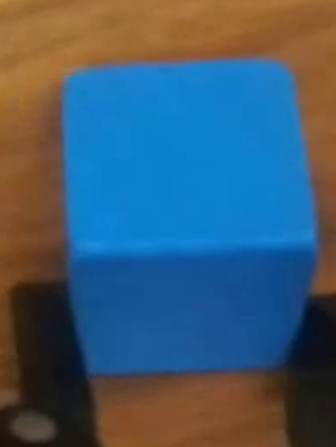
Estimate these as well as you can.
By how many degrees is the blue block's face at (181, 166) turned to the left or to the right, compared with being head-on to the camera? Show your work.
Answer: Normal (right, down, forward): [-0.01, -0.58, -0.81]
Result: left by 1°
